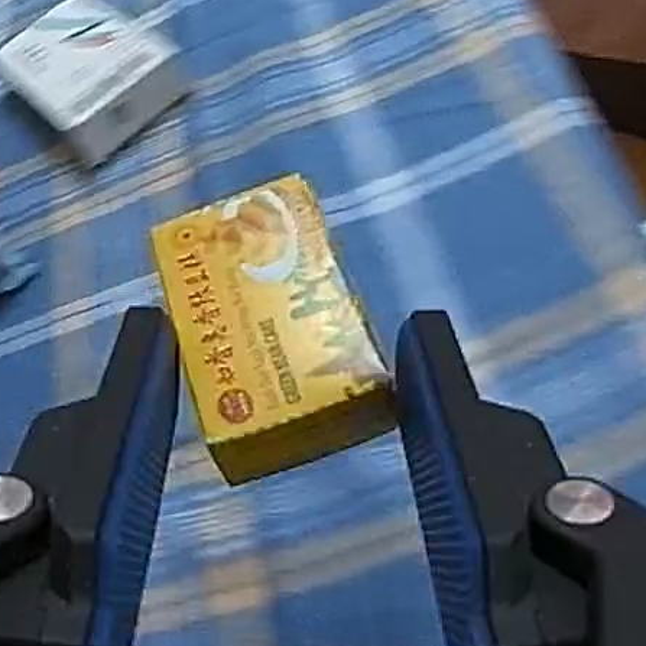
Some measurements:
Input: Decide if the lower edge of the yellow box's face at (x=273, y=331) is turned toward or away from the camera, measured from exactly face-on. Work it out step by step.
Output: Normal (right, down, forward): x=-0.13, y=-0.55, z=-0.82
Result: toward the camera
